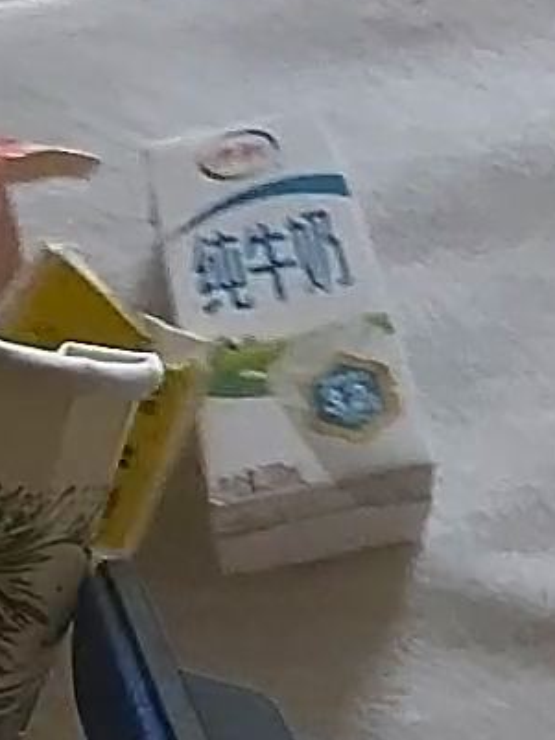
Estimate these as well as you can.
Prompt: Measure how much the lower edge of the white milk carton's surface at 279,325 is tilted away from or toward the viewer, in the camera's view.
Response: 34° toward the viewer

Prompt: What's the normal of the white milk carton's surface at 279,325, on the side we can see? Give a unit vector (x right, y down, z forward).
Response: (-0.04, -0.52, -0.85)

